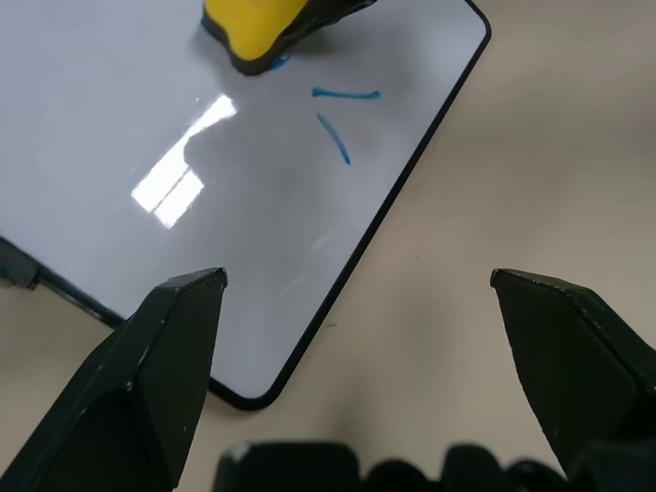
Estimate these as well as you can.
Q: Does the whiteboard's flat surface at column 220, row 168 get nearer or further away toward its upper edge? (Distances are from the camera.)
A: further away
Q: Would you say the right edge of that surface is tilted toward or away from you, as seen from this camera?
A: away
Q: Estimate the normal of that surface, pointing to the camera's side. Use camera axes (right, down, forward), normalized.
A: x=0.42, y=-0.20, z=-0.88
